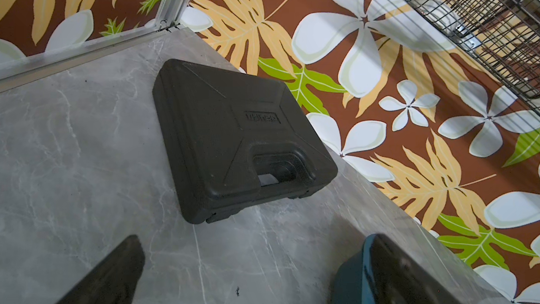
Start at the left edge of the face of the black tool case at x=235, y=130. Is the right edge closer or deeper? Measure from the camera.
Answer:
Deeper
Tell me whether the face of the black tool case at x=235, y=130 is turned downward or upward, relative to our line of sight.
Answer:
Up
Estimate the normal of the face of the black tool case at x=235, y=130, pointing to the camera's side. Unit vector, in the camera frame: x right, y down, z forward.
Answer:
(0.57, -0.56, -0.60)
